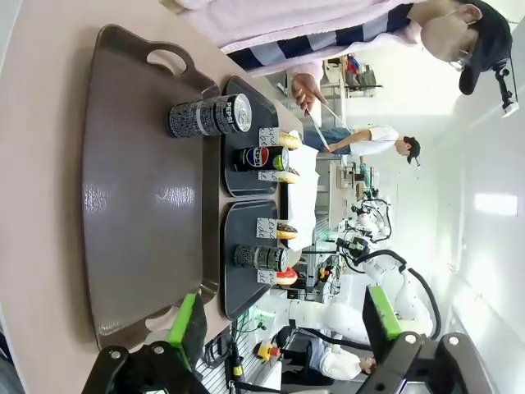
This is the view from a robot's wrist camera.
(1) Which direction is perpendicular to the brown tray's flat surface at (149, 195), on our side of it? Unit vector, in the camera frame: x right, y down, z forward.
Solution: (0.93, 0.02, -0.37)
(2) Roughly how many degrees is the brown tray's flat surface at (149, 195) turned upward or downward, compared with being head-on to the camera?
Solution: Downward by 1°.
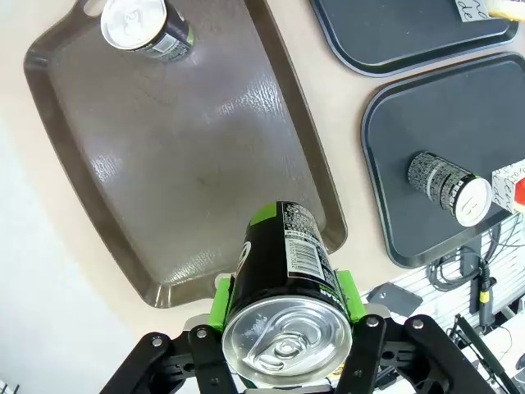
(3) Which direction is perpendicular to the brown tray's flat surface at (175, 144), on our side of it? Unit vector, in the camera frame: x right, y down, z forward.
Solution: (0.06, 0.36, -0.93)
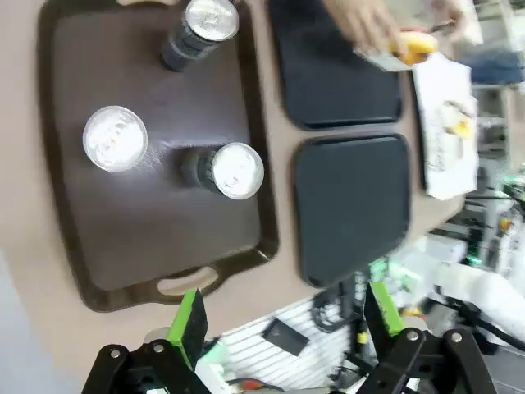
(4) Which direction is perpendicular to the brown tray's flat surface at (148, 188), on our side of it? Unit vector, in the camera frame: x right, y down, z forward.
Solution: (0.52, 0.12, -0.84)
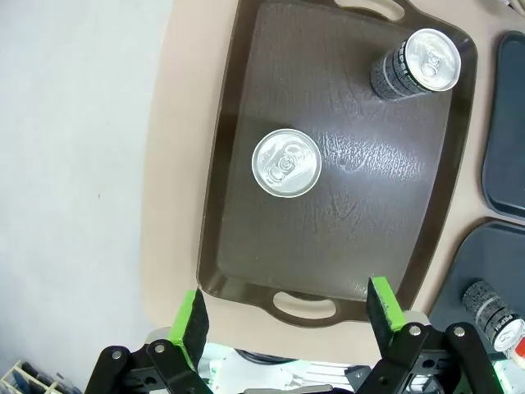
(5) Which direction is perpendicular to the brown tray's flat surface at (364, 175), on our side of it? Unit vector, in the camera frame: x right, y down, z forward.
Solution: (-0.08, 0.25, -0.97)
